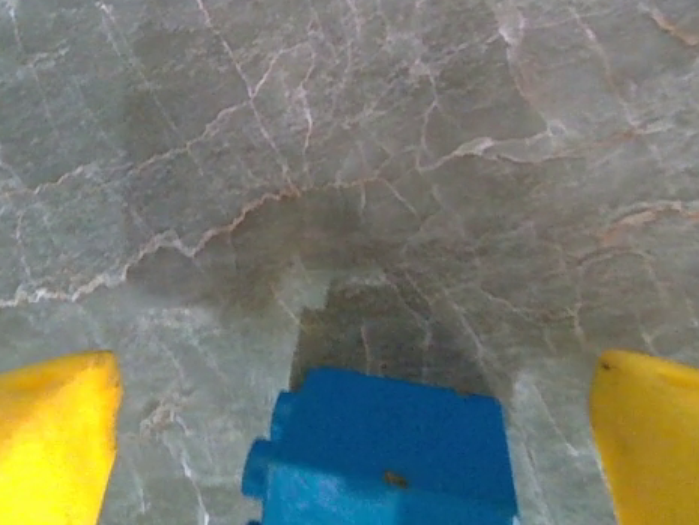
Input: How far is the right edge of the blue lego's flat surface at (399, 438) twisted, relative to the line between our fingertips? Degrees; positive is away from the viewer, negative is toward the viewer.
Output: 4
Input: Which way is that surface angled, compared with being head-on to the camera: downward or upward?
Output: up
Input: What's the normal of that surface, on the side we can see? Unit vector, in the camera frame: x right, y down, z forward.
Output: x=0.07, y=-0.82, z=-0.57
